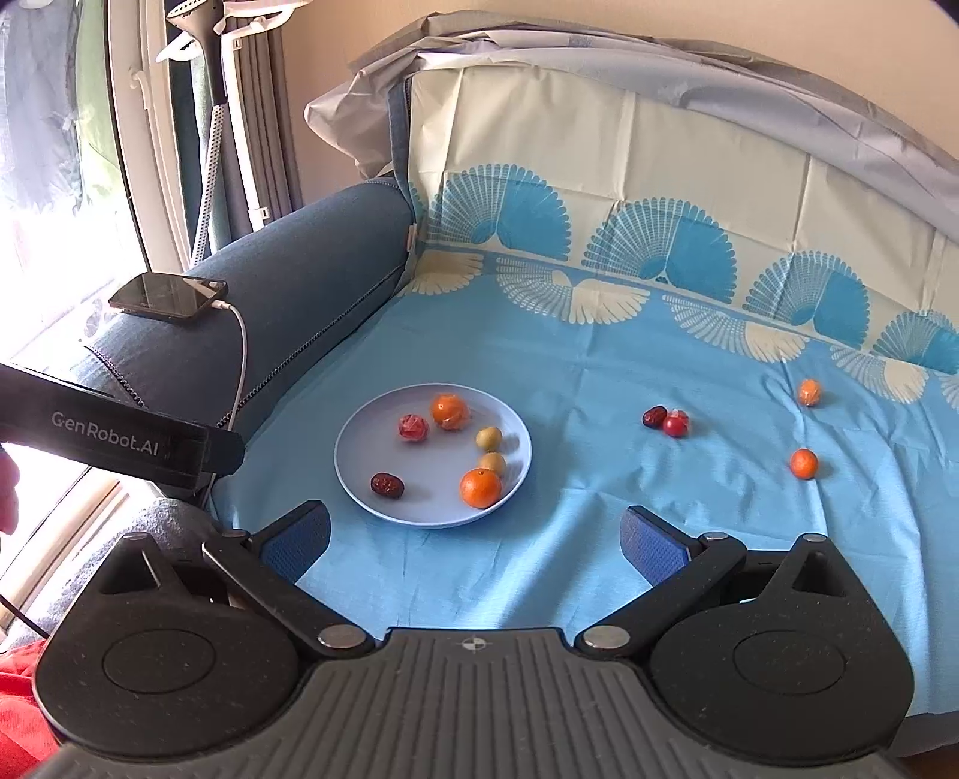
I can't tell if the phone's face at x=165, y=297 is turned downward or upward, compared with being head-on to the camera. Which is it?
Up.
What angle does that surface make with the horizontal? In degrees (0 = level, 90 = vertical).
9 deg.
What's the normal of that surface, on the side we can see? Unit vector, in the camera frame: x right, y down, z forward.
(0.12, -0.72, -0.68)
